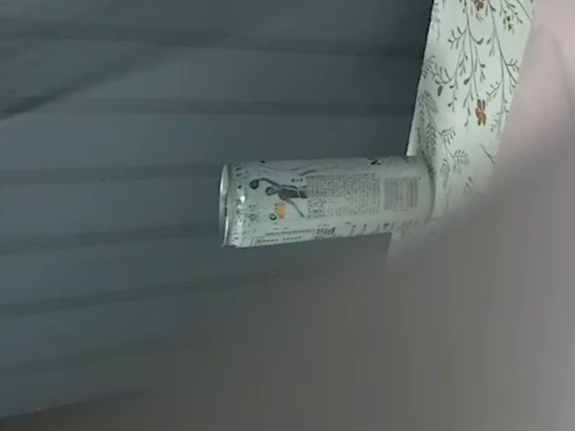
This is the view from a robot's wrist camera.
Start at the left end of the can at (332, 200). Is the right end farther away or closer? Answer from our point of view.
Farther away.
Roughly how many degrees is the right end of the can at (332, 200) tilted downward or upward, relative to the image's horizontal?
3 deg up.
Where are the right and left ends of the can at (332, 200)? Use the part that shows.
(433, 194) and (218, 207)
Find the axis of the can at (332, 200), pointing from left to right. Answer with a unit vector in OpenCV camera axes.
[0.98, -0.02, 0.18]
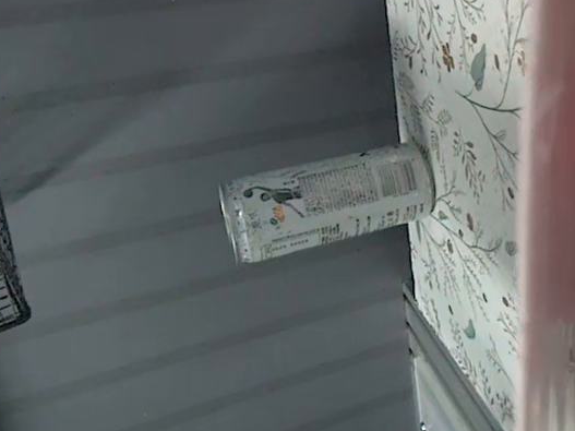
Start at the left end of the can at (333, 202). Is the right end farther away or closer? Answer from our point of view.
Farther away.
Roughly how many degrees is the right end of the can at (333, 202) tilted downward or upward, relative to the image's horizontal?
14 deg up.
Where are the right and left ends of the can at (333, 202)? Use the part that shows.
(433, 176) and (226, 229)
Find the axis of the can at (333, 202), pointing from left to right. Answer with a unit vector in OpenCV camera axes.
[0.96, -0.24, 0.13]
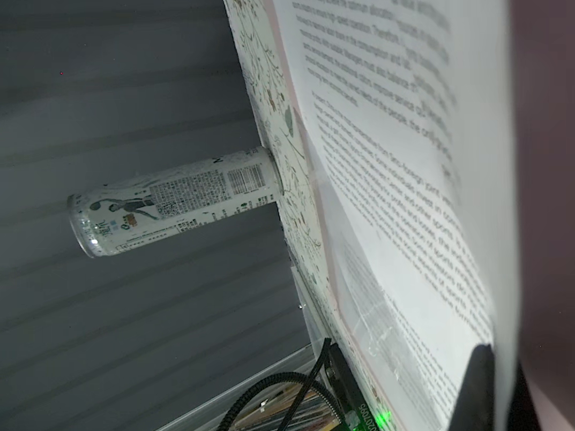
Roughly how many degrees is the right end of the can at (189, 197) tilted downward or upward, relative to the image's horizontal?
17 deg up.
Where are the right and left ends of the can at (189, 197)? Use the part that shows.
(277, 169) and (74, 233)
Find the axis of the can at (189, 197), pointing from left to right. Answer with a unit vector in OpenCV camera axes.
[0.93, -0.36, 0.11]
